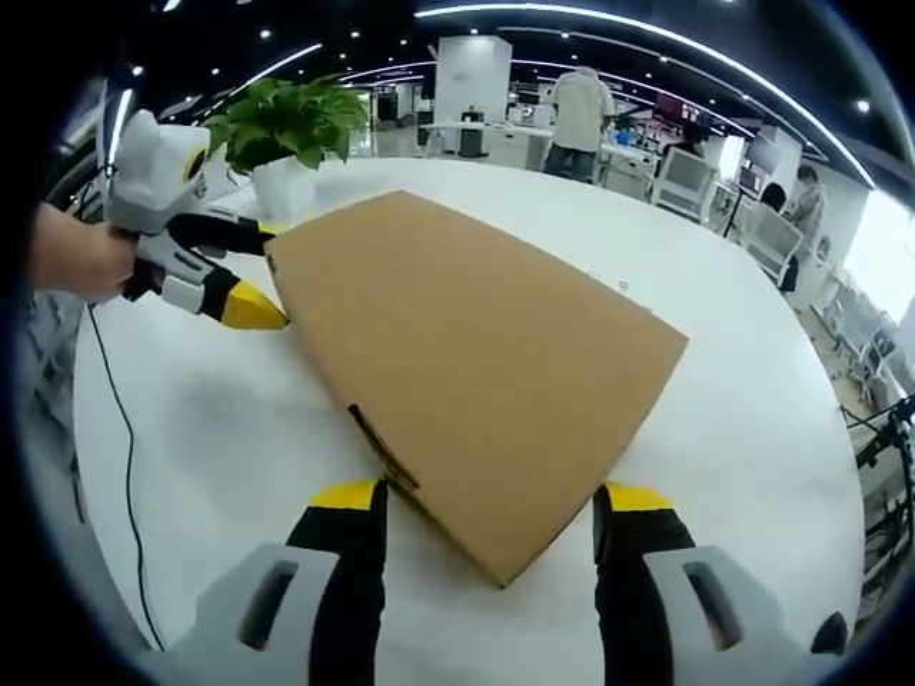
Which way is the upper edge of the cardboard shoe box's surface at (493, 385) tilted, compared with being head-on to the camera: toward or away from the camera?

Away.

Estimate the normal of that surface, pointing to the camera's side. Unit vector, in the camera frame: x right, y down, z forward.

x=-0.04, y=-0.65, z=-0.76

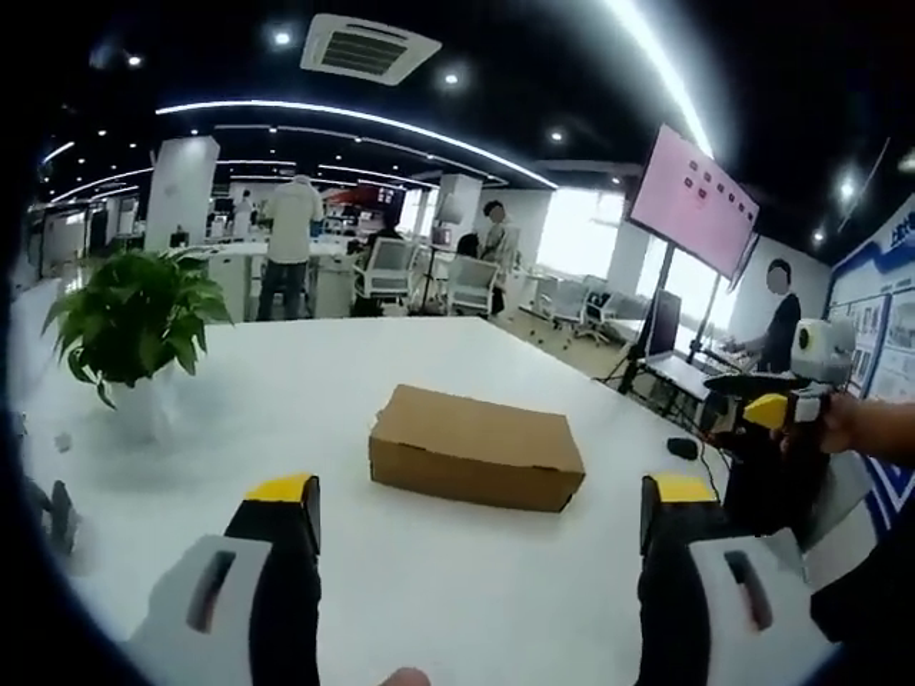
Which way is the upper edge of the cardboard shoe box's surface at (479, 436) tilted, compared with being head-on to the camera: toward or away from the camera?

Away.

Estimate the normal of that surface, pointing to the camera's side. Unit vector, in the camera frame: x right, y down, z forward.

x=0.17, y=-0.93, z=-0.34

